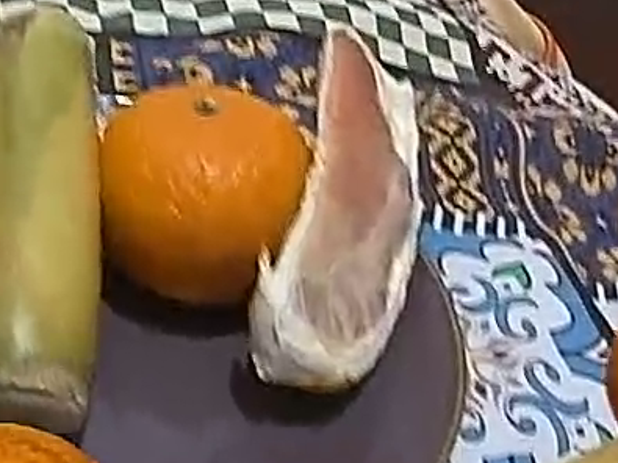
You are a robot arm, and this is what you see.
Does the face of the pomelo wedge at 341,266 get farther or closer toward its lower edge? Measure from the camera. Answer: Closer.
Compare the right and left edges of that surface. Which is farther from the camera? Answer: The right edge.
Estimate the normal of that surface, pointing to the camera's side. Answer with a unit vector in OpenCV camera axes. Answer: (0.78, -0.20, -0.59)
